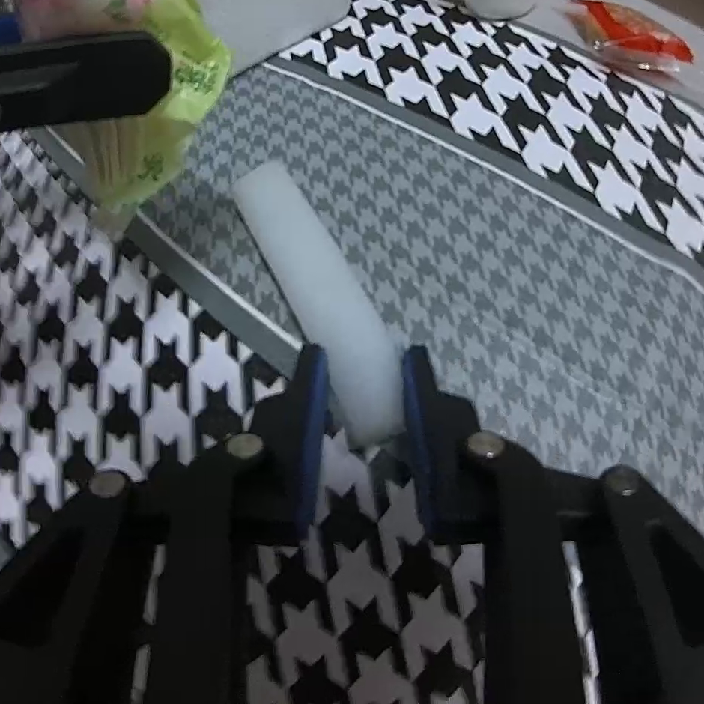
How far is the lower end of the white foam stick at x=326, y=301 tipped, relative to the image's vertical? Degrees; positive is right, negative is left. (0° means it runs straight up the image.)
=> 27
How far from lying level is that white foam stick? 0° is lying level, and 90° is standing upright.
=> 2 deg.
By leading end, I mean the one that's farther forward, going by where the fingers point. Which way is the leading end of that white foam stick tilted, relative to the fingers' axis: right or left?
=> Left.
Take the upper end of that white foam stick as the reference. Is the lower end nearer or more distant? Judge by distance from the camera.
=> Nearer.
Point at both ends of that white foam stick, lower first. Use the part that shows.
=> x=396, y=434 and x=260, y=165
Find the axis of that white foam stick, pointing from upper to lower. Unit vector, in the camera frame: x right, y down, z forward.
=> (0.43, 0.84, -0.31)
